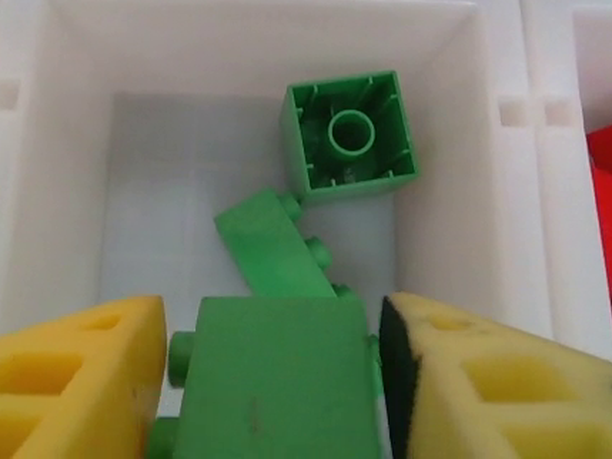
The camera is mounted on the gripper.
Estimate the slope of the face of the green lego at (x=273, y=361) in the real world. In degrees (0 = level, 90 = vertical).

31 deg

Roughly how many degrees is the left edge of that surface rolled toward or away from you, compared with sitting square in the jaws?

0 deg

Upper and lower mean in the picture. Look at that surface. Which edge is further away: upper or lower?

upper

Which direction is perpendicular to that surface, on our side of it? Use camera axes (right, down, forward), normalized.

[0.04, -0.58, -0.81]

